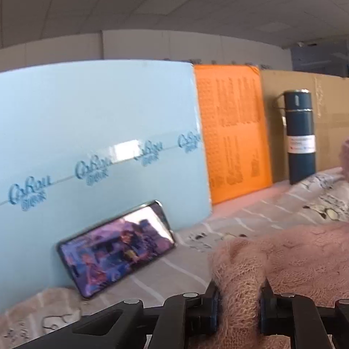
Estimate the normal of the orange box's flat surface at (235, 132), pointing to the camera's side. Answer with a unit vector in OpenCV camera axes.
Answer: [0.38, 0.07, -0.92]
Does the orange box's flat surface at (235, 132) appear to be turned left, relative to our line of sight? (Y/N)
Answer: N
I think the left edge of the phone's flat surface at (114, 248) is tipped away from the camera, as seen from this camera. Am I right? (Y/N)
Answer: N
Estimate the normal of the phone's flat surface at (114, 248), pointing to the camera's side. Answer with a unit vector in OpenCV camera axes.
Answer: [0.55, -0.35, -0.76]
